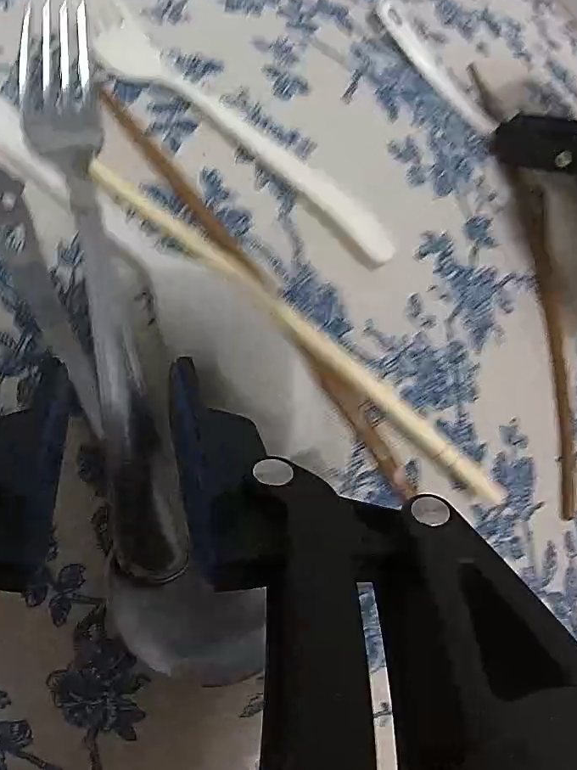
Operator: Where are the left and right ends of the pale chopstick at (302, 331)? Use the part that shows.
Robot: (93, 163) and (501, 502)
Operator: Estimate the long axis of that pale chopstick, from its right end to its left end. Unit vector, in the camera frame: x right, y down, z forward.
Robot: x=-0.76, y=-0.64, z=-0.13
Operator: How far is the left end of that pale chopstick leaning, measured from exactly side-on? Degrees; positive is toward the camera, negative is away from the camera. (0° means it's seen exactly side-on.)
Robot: 7
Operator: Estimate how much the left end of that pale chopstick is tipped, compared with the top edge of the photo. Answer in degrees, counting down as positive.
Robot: -40
